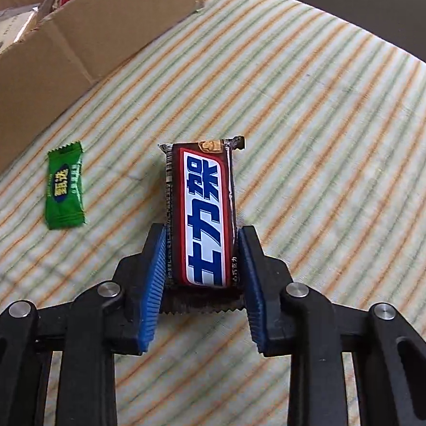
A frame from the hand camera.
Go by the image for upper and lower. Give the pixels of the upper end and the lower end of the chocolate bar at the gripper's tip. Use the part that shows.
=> [200, 136] and [204, 312]
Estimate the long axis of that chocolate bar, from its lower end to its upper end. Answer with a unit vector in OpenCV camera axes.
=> [-0.03, -0.97, 0.26]
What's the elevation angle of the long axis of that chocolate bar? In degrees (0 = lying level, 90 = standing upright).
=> 0°.
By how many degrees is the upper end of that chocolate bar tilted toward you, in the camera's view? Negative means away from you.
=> -14
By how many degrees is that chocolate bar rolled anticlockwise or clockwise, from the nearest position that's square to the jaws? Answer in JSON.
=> {"direction": "anticlockwise", "degrees": 1}
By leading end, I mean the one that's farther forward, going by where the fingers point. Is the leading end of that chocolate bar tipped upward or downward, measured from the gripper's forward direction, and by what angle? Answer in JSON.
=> {"direction": "up", "degrees": 50}
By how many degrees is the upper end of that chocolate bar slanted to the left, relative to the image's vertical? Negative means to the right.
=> 1
